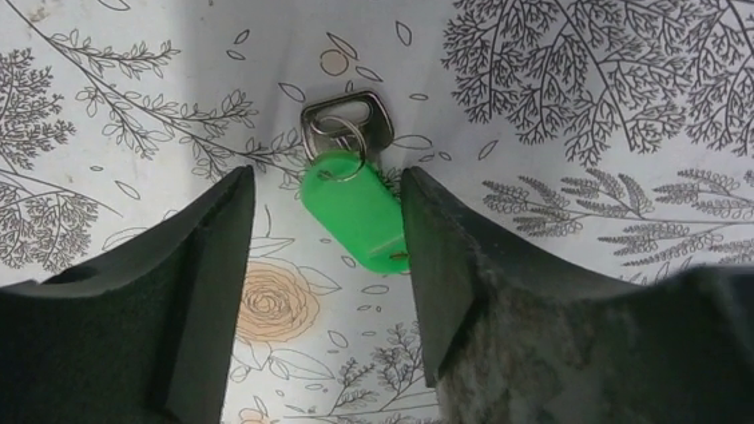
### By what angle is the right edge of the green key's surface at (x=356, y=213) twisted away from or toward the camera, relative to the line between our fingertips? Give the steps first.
Normal (right, down, forward): x=0.06, y=0.62, z=-0.78
Line between the fingertips: x=1.00, y=-0.01, z=0.08
Result: 0 deg.

